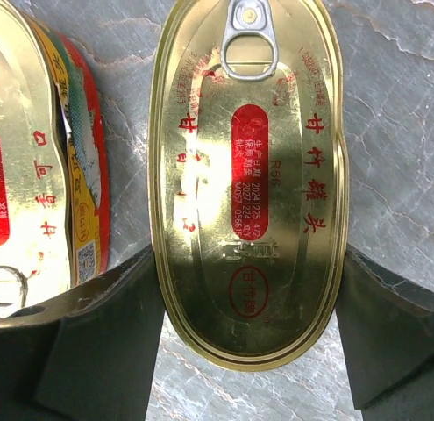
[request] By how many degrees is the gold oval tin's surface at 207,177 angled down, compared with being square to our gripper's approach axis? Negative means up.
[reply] -44
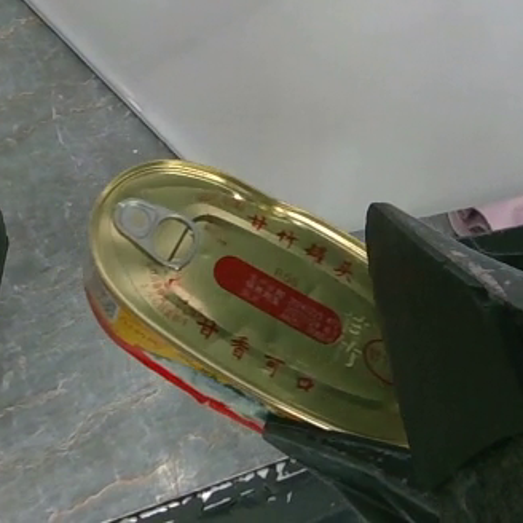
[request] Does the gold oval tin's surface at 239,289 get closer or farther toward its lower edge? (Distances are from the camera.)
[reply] closer
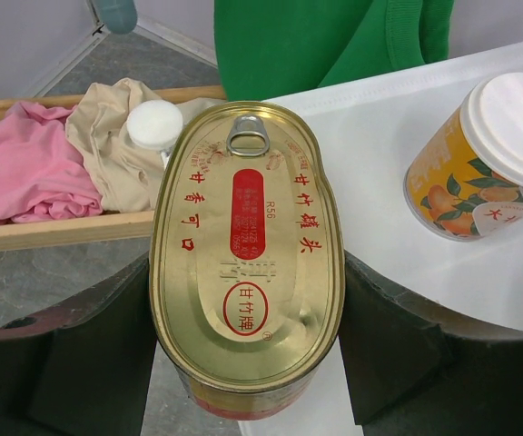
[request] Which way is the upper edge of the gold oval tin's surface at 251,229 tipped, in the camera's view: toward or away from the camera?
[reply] away from the camera
